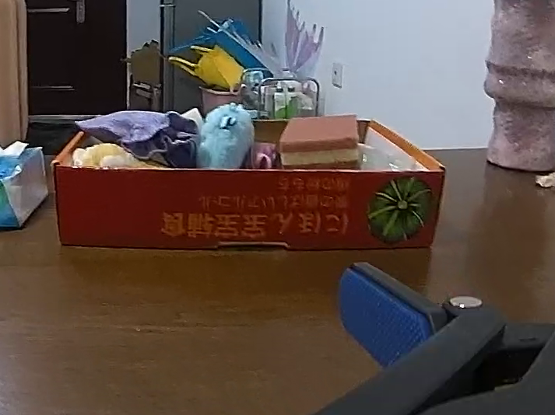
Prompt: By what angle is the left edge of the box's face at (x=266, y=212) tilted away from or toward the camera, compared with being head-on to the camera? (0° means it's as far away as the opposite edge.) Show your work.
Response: Normal (right, down, forward): (0.13, 0.38, -0.92)
Result: 7 deg toward the camera.

